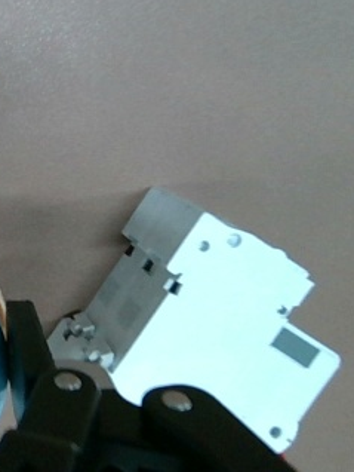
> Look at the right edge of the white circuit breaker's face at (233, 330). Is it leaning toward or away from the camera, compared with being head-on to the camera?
Away.
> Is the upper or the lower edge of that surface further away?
Lower.
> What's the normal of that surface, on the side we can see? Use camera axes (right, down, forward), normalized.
(0.44, 0.29, -0.85)
